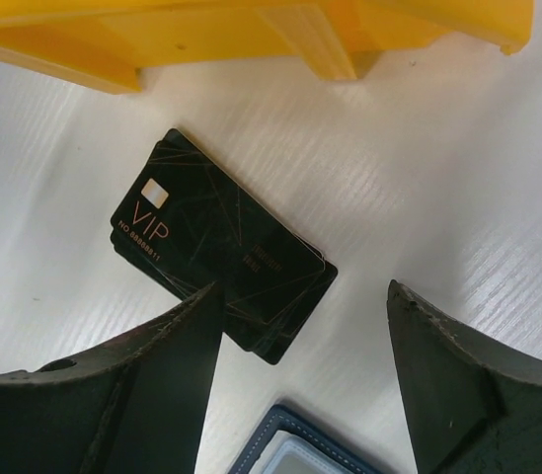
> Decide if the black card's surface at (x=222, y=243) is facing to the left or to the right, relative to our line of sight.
Left.
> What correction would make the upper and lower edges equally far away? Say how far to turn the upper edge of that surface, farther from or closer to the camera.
Turn it farther from the camera by 11 degrees.
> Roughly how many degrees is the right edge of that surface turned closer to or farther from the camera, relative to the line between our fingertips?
Closer by 13 degrees.
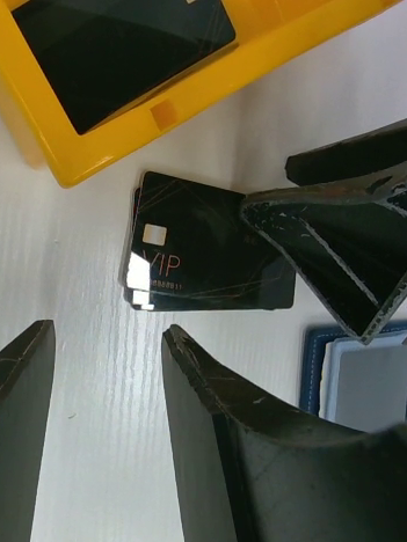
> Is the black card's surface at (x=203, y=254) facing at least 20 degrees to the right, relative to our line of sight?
Yes.
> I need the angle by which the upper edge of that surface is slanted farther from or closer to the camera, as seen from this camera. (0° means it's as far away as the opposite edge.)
Closer by 5 degrees.
